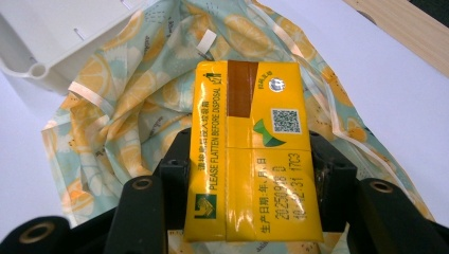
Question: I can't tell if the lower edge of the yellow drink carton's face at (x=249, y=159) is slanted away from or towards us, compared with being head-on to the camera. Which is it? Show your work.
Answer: Normal (right, down, forward): [-0.01, -0.39, -0.92]
Result: towards

